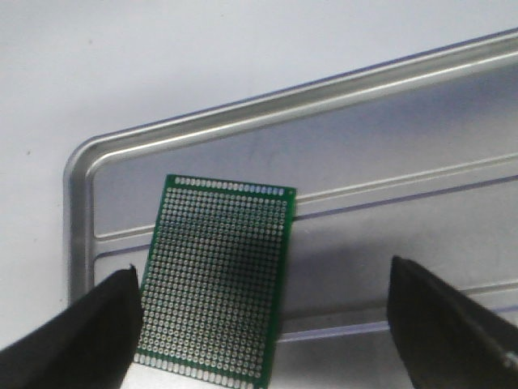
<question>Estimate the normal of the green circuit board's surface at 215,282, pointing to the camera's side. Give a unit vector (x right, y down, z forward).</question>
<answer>(-0.23, -0.26, -0.94)</answer>
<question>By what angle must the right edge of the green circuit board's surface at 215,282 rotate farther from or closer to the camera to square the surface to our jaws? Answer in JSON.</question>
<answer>{"turn": "farther", "degrees": 12}</answer>
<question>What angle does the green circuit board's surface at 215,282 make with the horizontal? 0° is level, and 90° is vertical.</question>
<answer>0 degrees</answer>
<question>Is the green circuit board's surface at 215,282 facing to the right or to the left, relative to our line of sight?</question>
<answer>left</answer>
